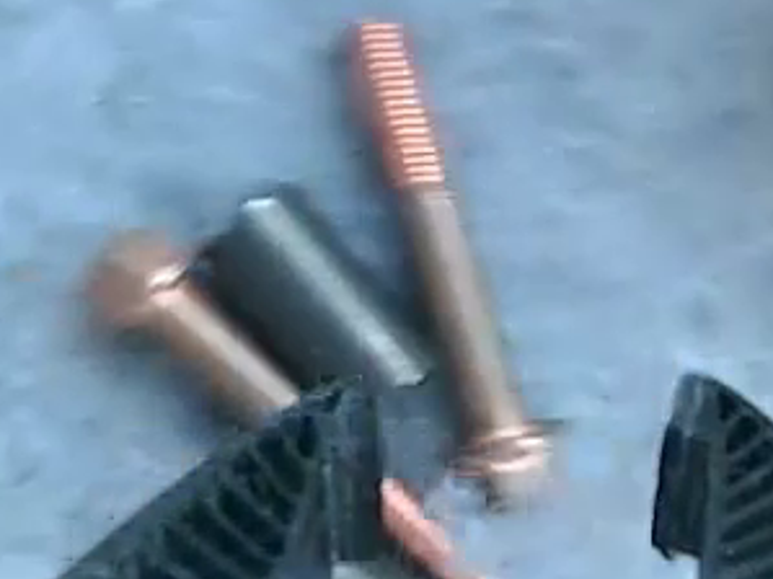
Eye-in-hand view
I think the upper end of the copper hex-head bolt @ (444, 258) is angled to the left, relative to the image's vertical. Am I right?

yes

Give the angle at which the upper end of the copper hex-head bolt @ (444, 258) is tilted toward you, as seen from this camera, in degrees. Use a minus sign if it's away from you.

1

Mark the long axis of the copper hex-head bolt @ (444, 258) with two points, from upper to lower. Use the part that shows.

(367, 21) and (523, 501)

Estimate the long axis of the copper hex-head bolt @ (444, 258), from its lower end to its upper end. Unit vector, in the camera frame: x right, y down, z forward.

(-0.31, -0.95, -0.03)

